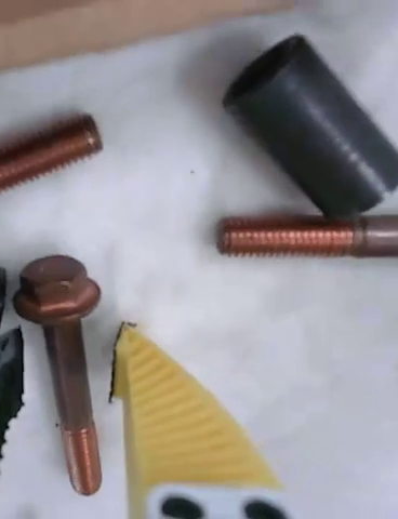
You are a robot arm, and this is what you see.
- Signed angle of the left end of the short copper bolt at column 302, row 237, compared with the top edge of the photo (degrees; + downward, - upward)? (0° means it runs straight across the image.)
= -1
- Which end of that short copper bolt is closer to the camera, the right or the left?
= Left.
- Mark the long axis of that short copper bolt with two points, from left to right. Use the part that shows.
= column 218, row 235 and column 397, row 239
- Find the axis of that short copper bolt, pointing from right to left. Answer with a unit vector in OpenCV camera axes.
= [-0.97, -0.03, -0.22]
